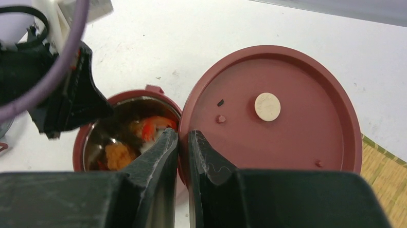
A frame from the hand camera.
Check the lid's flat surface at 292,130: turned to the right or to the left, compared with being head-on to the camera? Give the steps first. Normal (right, down, forward): (0.17, -0.07, -0.98)
Result: To the right.
